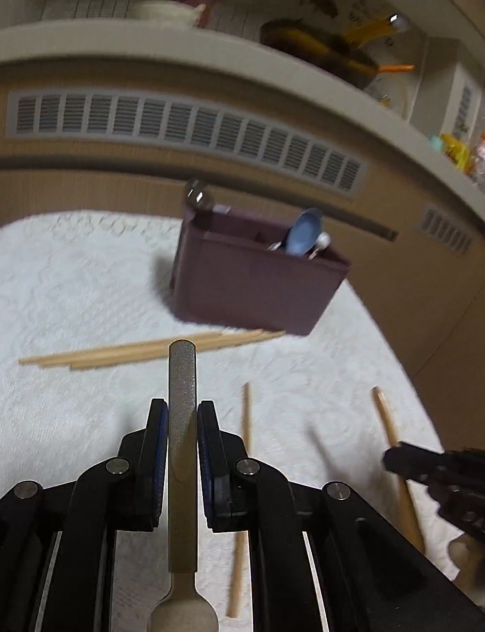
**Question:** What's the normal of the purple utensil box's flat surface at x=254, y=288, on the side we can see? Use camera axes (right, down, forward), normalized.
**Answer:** (0.19, 0.66, -0.72)

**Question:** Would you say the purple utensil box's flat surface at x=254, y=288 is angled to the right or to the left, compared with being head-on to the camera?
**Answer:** To the right.

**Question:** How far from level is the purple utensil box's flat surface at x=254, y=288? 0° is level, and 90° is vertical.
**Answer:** 89°.

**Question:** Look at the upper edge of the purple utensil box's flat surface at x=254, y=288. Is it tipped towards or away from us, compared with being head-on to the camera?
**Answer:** Towards us.

